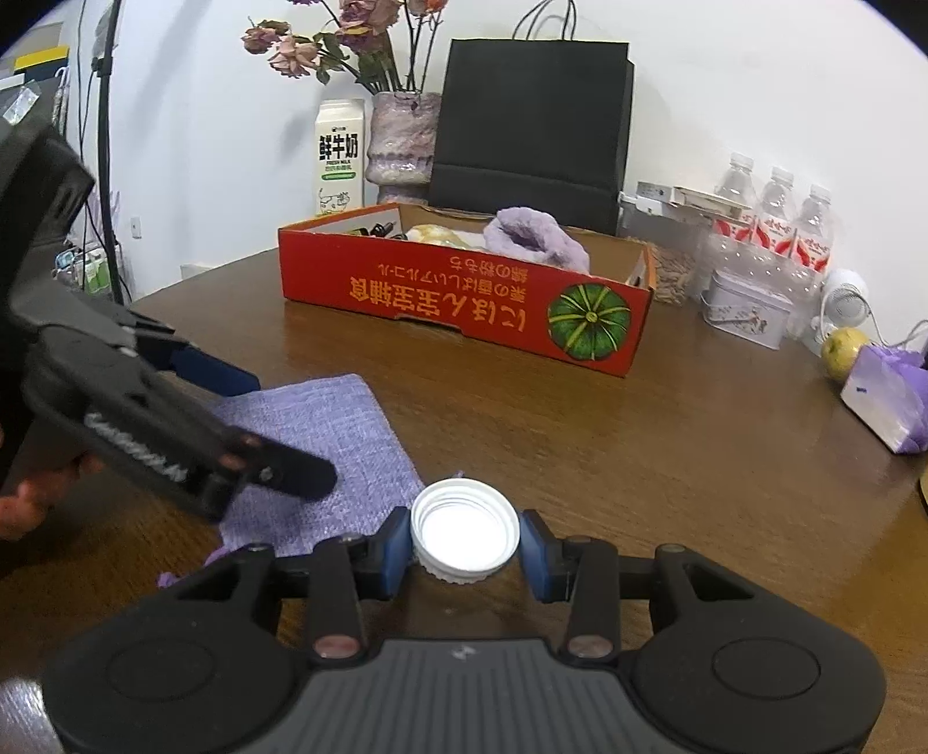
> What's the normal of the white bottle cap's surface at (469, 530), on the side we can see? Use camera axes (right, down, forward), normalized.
(0.07, -0.67, -0.74)
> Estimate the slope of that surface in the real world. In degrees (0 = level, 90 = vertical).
18 degrees
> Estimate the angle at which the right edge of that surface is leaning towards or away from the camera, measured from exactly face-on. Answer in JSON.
{"direction": "away", "degrees": 5}
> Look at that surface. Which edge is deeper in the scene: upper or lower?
upper
